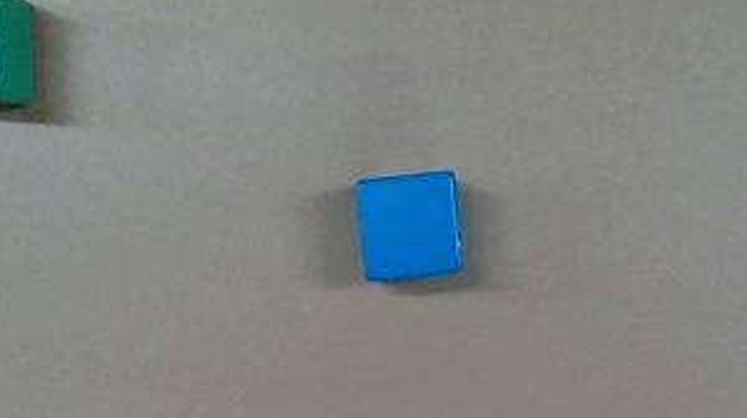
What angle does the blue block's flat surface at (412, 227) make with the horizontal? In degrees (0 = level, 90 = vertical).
1 degree.
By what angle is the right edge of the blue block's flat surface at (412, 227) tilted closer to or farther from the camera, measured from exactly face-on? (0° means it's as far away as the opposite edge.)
Closer by 1 degree.
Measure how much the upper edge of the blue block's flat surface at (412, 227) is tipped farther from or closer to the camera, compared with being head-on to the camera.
0 degrees.
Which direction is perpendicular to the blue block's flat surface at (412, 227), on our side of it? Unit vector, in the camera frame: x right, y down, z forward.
[-0.06, -0.01, -1.00]
